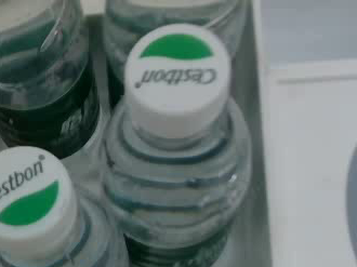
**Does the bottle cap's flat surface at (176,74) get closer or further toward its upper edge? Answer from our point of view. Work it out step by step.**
Normal (right, down, forward): x=0.03, y=-0.39, z=-0.92
Result: Further.

